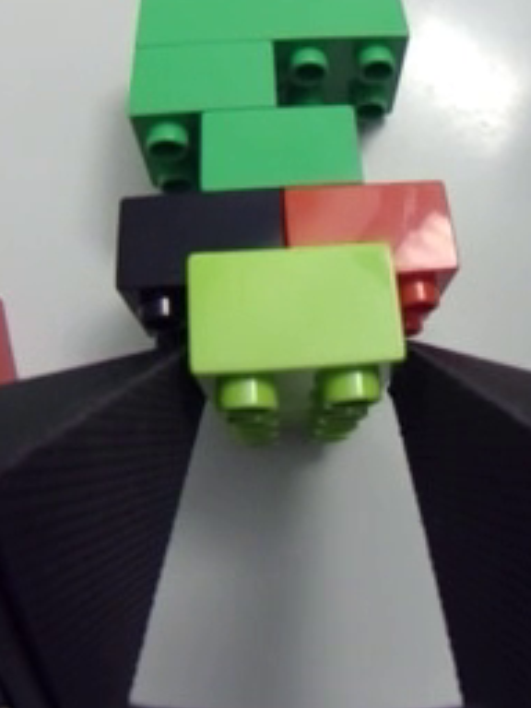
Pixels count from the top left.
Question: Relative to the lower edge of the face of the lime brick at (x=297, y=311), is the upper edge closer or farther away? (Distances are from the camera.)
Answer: farther away

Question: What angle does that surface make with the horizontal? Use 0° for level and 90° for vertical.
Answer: 9 deg

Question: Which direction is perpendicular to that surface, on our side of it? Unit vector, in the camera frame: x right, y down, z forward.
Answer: [-0.03, -0.20, -0.98]

